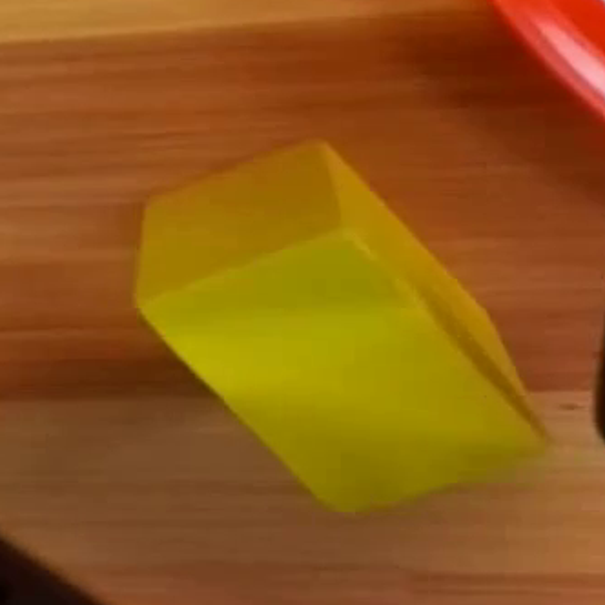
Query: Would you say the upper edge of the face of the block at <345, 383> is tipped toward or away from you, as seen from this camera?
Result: Toward me
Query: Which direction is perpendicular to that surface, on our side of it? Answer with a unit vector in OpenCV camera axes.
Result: x=0.07, y=0.55, z=-0.83
